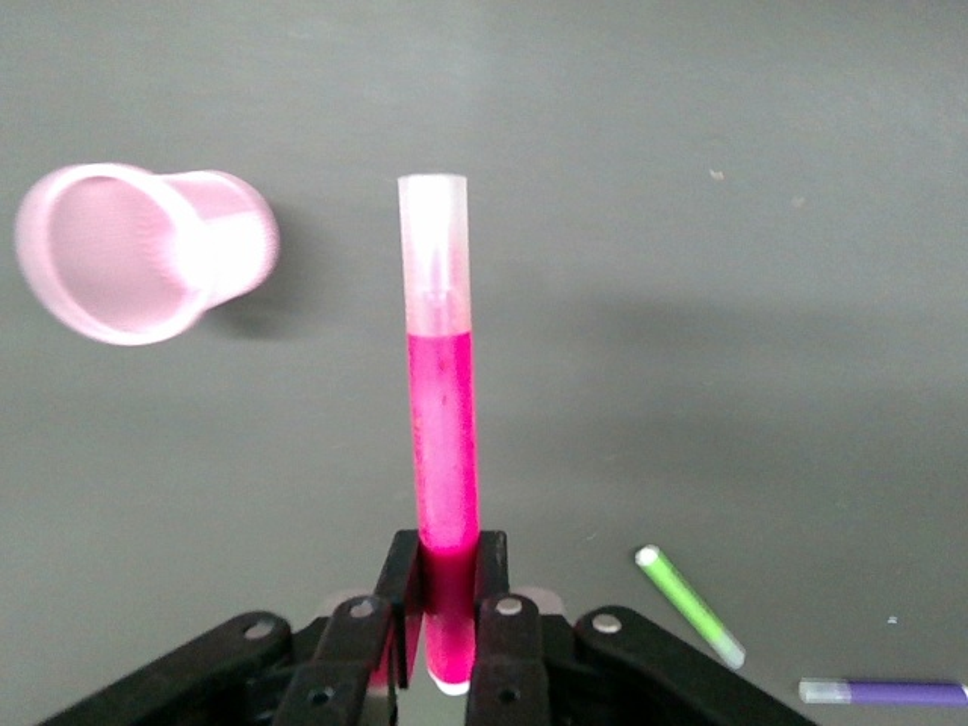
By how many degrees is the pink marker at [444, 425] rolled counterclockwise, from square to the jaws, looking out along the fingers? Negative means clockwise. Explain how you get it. Ends: lower [456, 693]; upper [433, 175]
Axis, upper to lower (right, down, forward): x=0.03, y=0.99, z=0.14
Fingers: x=0.01, y=-0.08, z=1.00
Result: 1
